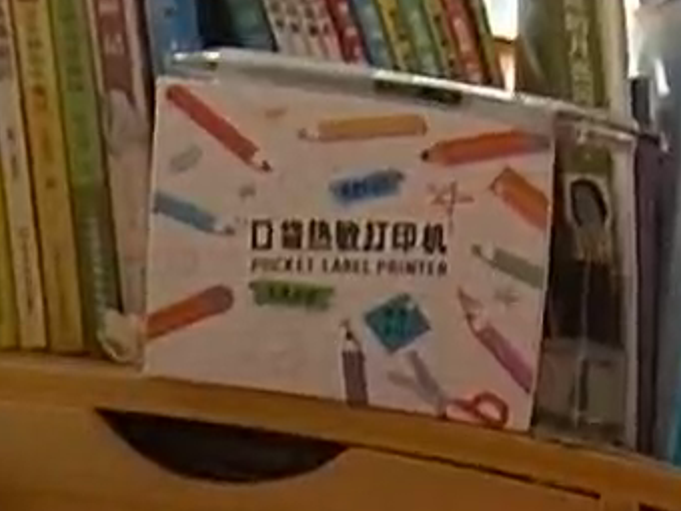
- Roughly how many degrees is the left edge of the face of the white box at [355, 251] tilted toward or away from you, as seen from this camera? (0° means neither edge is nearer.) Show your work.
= Normal (right, down, forward): (0.05, -0.04, -1.00)
Result: 3° toward me
